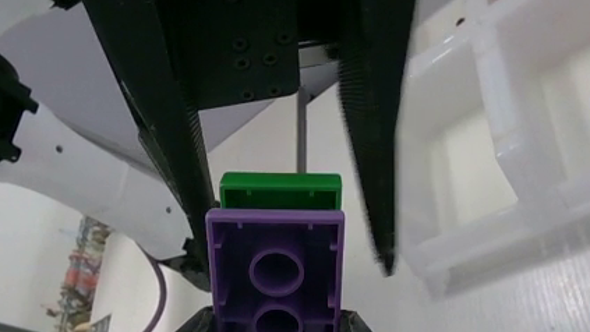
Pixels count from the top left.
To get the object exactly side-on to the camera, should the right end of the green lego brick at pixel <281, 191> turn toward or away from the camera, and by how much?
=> Turn it away from the camera by 3°.
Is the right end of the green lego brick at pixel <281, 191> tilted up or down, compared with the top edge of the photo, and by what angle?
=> 0°.
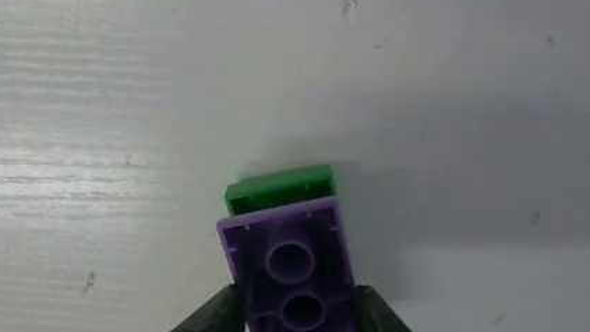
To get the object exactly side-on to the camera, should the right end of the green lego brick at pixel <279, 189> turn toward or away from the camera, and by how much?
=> Turn it away from the camera by 4°.
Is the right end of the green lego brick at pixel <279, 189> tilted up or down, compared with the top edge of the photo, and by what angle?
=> Up by 12°.
